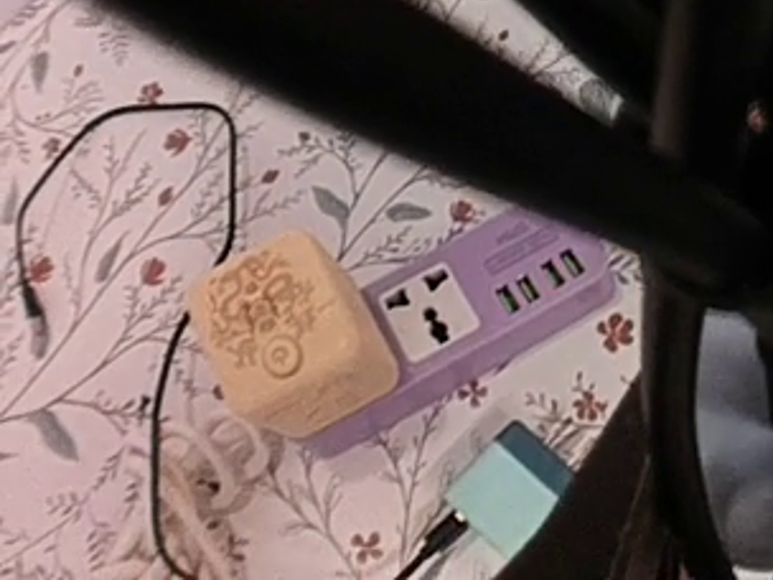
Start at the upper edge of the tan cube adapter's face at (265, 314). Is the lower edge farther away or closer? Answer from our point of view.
Closer.
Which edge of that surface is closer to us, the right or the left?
Right.
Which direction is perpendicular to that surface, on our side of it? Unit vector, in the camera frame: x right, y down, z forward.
(-0.24, -0.28, -0.93)
